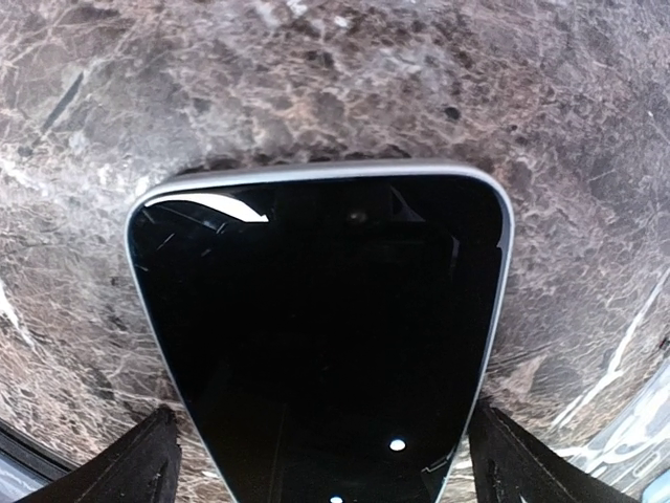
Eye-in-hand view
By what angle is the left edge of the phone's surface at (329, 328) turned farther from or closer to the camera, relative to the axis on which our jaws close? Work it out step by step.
Normal (right, down, forward): (0.03, 0.40, -0.91)
Line between the fingertips: (1.00, -0.01, 0.02)
Result: 1 degree closer to the camera

